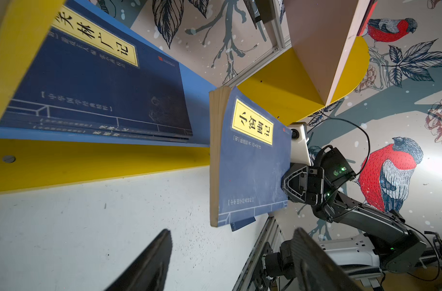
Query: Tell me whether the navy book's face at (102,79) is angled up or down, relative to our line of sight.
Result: Up
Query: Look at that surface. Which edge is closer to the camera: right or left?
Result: Left
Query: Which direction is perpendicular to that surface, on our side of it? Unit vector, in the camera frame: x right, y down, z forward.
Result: x=0.81, y=-0.35, z=-0.47
